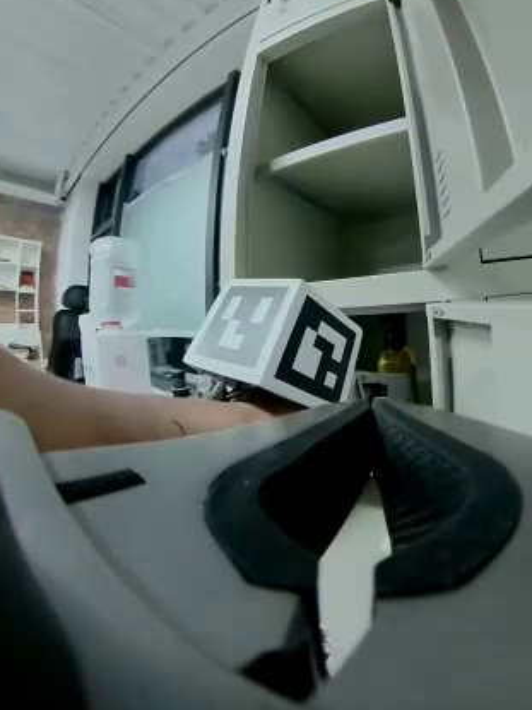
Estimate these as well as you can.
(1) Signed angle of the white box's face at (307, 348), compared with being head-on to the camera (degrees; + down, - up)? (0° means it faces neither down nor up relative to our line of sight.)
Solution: -2
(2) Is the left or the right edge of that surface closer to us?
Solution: left
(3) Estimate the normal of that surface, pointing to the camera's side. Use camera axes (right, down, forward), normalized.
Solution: [0.51, 0.00, -0.86]
